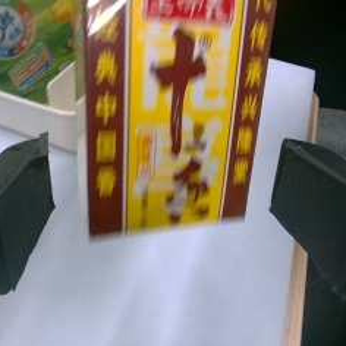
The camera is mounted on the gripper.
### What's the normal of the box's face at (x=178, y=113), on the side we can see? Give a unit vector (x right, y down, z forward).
(0.32, 0.26, -0.91)

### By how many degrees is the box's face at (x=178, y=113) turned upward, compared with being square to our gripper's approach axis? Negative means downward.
1

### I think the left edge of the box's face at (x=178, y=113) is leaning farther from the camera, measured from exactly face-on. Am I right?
No.

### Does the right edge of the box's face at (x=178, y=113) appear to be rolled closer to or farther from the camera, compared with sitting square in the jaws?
Farther from the camera.

